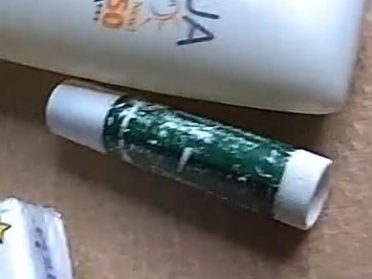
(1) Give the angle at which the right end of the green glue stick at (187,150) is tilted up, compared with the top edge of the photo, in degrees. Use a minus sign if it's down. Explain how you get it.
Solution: Ends: right (326,201); left (47,103)
Result: -19
